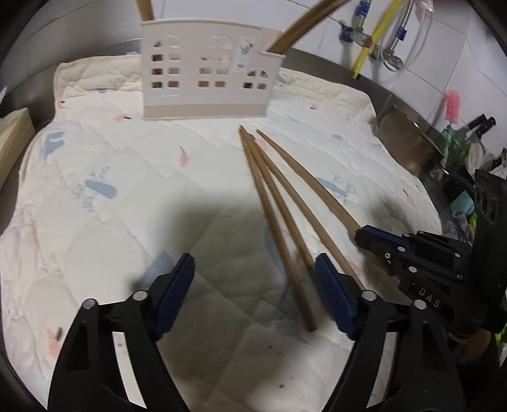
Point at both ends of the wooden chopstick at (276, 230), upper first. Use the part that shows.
(238, 129) and (311, 331)
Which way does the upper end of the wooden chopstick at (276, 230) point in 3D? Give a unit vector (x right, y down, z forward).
[-0.26, -0.81, 0.53]
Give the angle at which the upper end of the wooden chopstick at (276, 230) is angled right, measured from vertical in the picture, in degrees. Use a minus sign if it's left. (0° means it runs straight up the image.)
-20
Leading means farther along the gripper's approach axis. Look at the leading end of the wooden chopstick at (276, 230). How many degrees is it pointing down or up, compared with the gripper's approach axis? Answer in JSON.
{"direction": "up", "degrees": 41}
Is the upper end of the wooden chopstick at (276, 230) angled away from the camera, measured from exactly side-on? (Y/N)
Y
